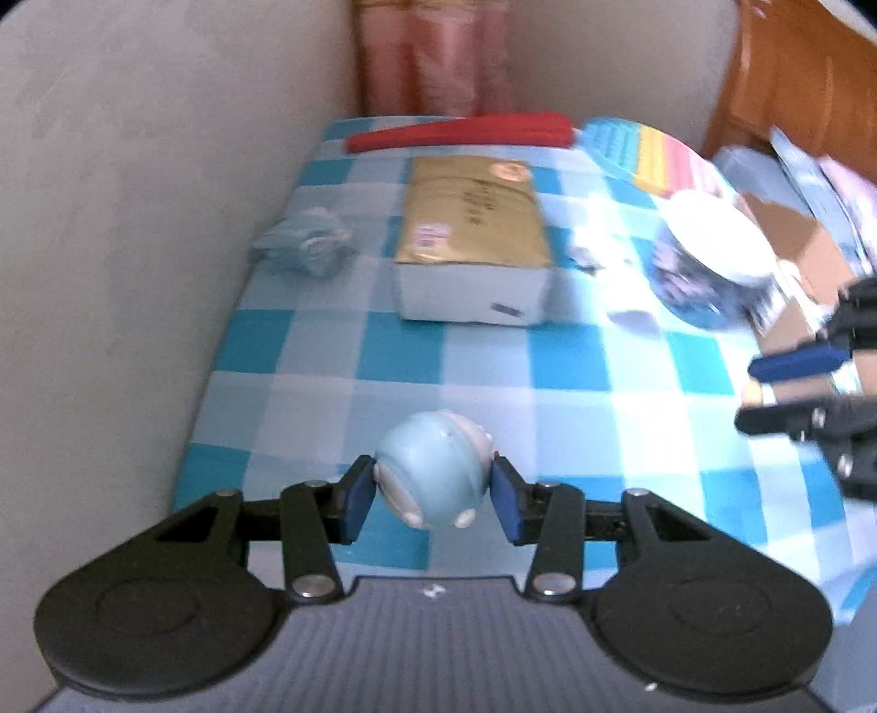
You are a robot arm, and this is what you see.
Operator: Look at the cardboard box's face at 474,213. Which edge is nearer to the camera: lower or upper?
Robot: lower
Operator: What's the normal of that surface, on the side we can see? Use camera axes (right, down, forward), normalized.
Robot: (0.00, -0.55, -0.84)
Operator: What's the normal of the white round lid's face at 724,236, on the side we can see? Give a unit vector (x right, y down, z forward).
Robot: (-0.02, -0.53, -0.85)
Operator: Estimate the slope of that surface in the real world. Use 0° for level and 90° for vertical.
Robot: 2 degrees
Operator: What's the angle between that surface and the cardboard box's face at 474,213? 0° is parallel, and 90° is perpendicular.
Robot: 1 degree
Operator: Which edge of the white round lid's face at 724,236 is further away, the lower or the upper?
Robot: upper
